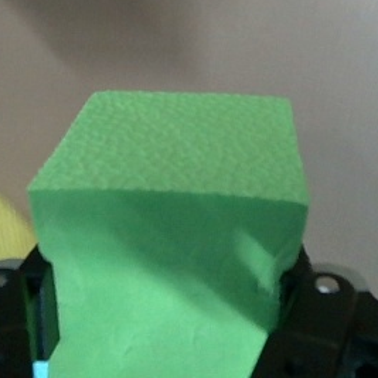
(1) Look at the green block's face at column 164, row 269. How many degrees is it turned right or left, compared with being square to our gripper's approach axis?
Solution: left by 2 degrees
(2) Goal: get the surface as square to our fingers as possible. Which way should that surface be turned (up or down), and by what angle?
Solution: turn it up by 10 degrees
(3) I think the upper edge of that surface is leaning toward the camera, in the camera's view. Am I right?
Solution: yes
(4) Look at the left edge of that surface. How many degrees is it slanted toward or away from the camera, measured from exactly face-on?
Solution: away by 7 degrees
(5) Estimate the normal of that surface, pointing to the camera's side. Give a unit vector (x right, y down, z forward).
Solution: (-0.07, 0.49, -0.87)
